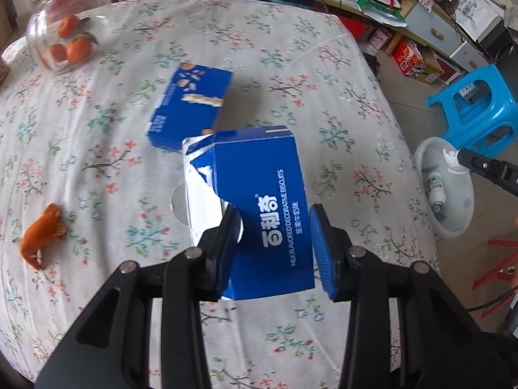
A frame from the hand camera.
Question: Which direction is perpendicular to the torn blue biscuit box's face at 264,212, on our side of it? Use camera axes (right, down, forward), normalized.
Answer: (0.05, -0.04, -1.00)

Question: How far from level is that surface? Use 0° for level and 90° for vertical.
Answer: 14 degrees

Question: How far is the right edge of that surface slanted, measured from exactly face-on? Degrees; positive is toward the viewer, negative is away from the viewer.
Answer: -4

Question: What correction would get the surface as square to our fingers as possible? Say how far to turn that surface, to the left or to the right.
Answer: turn it 7 degrees to the left

